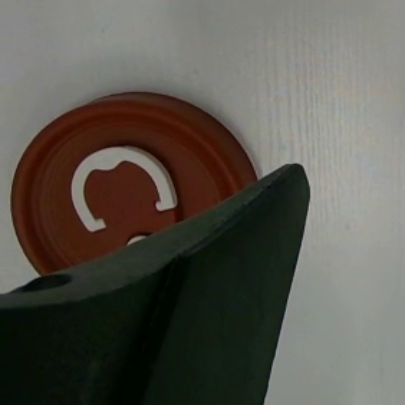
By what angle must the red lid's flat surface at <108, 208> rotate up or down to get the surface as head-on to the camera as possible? turn it up by 19 degrees
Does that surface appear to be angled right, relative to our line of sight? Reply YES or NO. NO
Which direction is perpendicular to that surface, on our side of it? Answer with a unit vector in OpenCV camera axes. (-0.39, 0.28, -0.88)
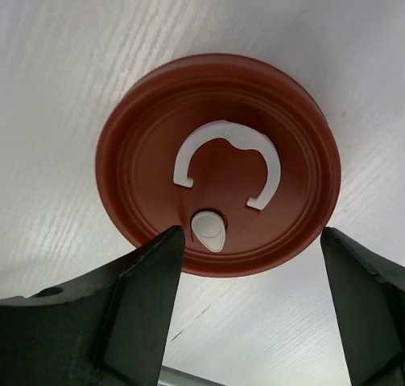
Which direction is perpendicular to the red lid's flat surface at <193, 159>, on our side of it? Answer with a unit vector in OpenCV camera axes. (-0.08, 0.51, -0.86)
